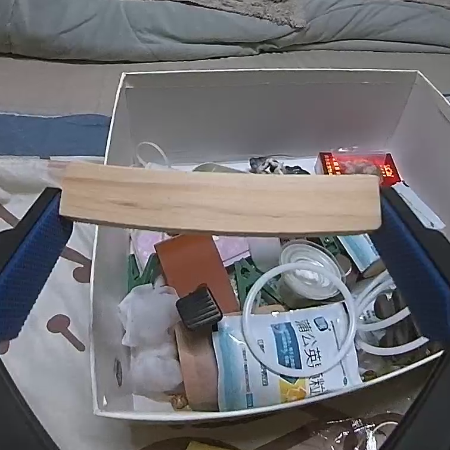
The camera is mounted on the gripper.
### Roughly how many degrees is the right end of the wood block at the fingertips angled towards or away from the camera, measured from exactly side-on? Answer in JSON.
{"direction": "towards", "degrees": 2}

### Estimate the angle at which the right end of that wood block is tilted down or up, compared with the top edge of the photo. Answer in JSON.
{"direction": "down", "degrees": 3}

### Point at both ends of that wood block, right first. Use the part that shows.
(380,203) and (61,189)

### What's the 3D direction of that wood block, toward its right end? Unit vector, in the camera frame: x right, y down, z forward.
(1.00, 0.05, -0.01)

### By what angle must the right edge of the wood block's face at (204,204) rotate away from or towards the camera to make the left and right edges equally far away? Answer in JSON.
{"turn": "away", "degrees": 3}

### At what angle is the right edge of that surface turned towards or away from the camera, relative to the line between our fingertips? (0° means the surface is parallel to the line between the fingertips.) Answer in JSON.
{"direction": "towards", "degrees": 2}

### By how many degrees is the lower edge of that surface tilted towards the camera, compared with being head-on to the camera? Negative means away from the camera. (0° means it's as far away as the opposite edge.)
14

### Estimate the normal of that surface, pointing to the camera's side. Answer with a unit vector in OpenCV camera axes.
(0.00, -0.19, -0.98)

